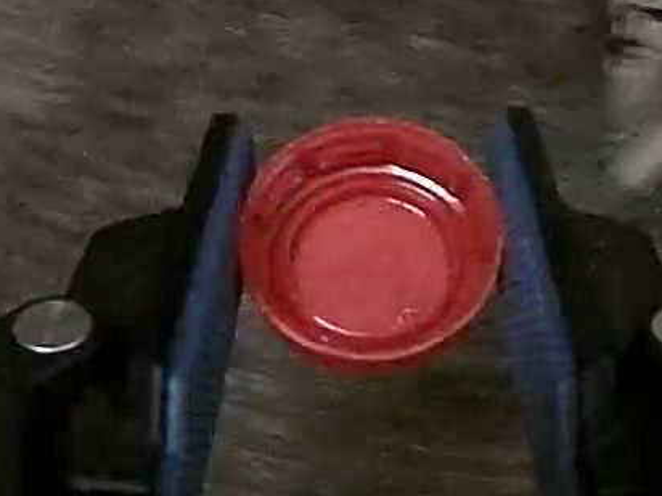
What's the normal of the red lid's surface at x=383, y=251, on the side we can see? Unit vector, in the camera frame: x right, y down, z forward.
[-0.04, -0.21, -0.98]
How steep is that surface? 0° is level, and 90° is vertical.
20°
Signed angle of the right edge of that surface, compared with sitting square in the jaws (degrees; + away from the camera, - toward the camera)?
-1
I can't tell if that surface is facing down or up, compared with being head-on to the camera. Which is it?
up
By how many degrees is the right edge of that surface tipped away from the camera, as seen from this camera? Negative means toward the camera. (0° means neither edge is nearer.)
0
